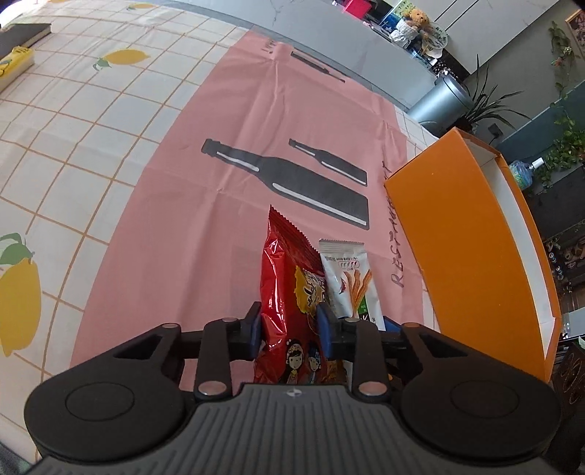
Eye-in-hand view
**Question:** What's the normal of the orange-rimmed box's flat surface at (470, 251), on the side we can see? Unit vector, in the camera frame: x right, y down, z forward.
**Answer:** x=-0.84, y=0.14, z=-0.53

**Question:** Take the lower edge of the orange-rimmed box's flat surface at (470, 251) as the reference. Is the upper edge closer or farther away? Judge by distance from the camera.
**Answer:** Closer

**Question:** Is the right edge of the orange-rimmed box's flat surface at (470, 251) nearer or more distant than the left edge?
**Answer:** Nearer

